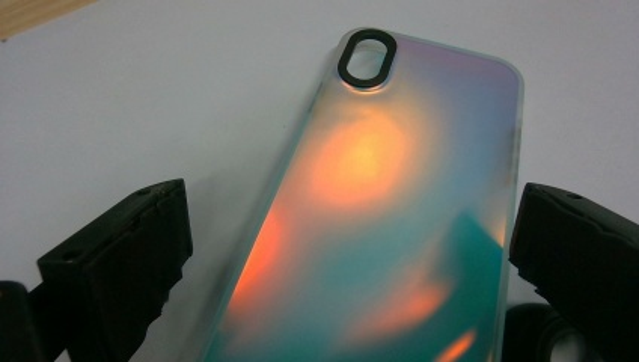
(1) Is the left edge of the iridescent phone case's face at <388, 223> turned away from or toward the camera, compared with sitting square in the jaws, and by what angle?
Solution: 0 degrees.
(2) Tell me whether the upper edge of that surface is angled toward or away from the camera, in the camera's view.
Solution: Away from the camera.
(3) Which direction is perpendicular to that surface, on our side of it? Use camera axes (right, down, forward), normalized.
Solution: (0.00, -0.43, -0.90)
